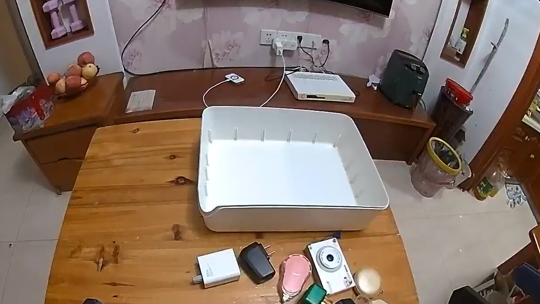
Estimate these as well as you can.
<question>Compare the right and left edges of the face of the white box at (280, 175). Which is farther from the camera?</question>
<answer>right</answer>
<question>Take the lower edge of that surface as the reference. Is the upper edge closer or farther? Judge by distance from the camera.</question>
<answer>farther</answer>
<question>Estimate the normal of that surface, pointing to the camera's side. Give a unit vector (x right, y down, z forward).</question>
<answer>[0.14, -0.72, -0.68]</answer>
